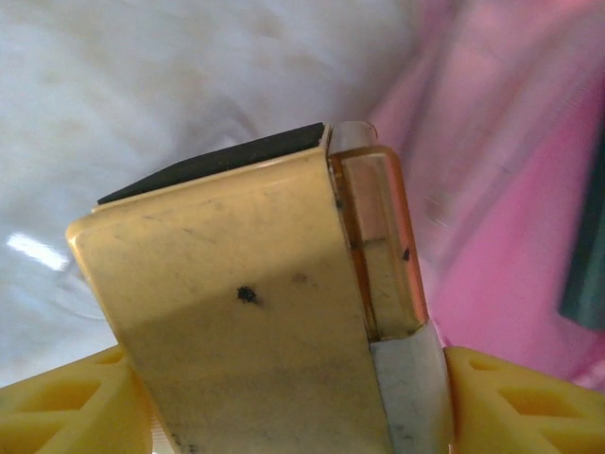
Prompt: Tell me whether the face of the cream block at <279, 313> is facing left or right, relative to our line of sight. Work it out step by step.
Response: Normal (right, down, forward): [-0.09, 0.31, -0.95]
Result: left

